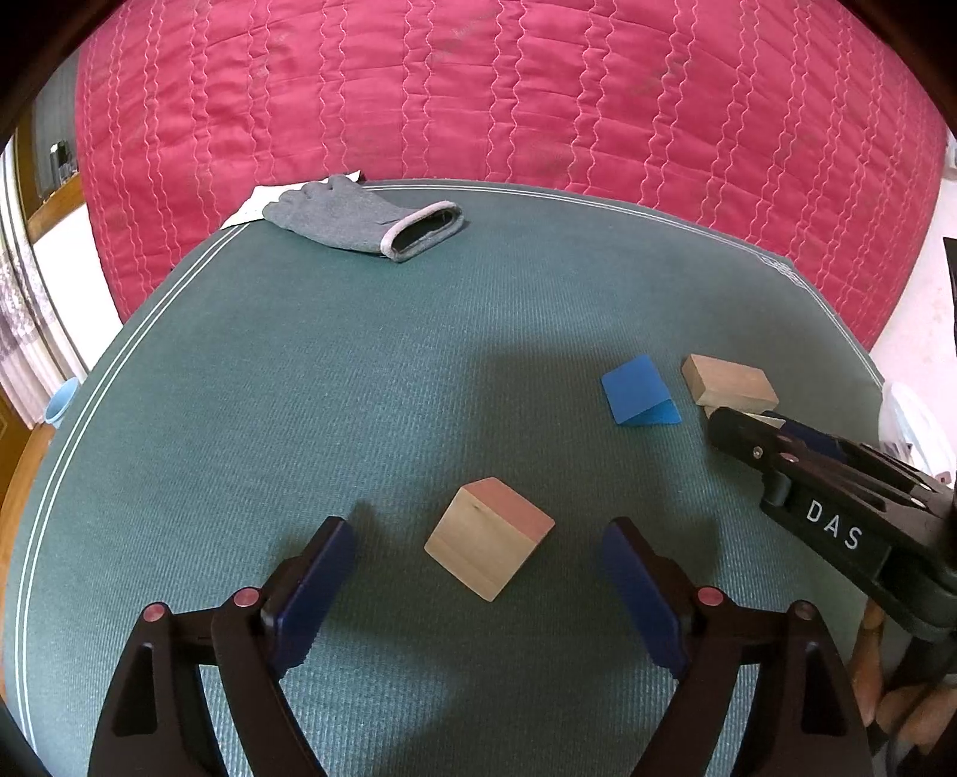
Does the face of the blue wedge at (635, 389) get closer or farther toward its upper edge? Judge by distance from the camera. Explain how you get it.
Normal (right, down, forward): (-0.63, -0.48, -0.61)
Result: Farther

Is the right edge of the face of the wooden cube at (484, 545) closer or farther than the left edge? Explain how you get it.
Normal (right, down, forward): (-0.47, 0.03, -0.88)
Result: Closer

